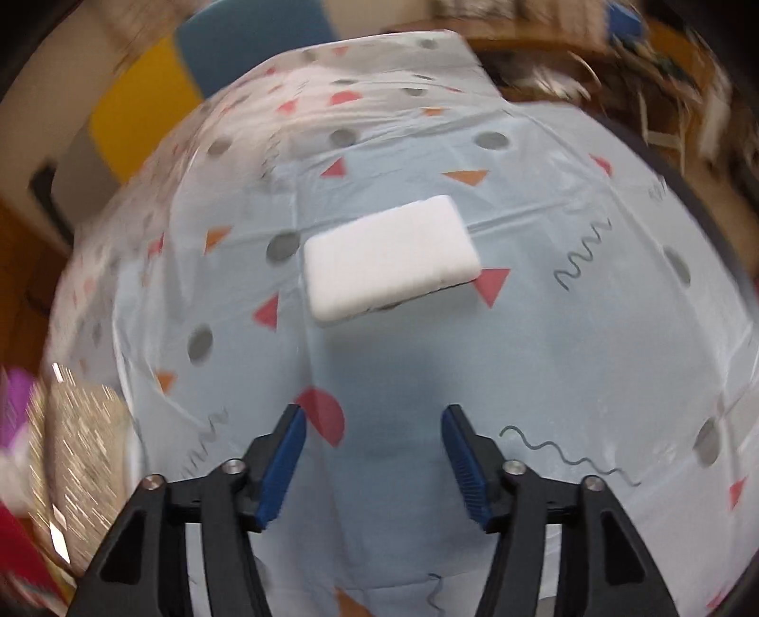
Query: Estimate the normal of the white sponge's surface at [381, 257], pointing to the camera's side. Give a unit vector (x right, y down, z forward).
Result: (-0.12, -0.43, -0.90)
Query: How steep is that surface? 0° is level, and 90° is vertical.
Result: 8°.
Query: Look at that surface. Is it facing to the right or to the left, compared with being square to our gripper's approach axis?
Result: Left.
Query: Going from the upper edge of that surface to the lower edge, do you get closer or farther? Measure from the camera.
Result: Closer.
